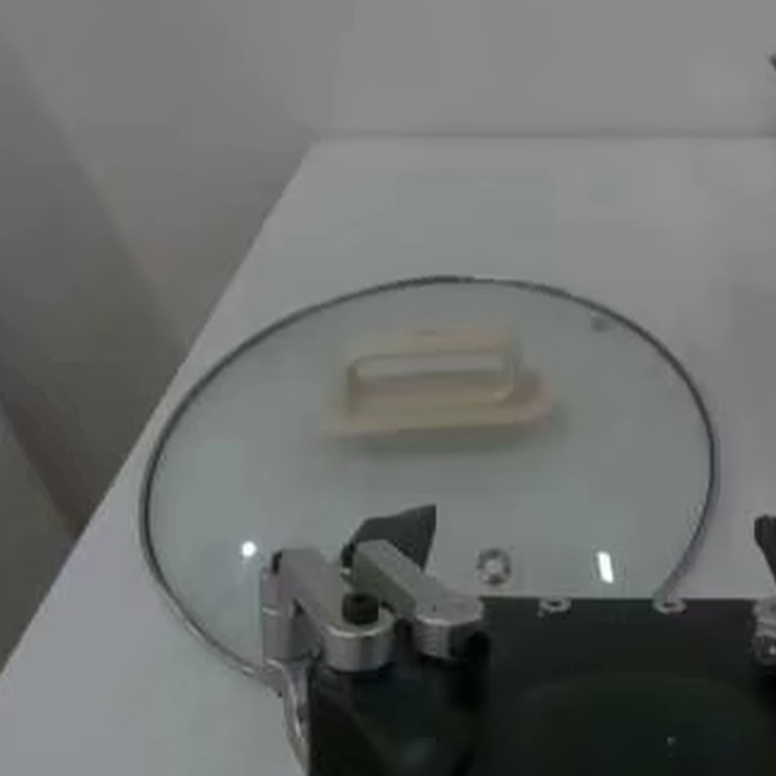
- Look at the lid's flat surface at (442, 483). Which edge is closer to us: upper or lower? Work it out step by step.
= Normal (right, down, forward): [-0.13, -0.71, -0.69]
Result: the lower edge
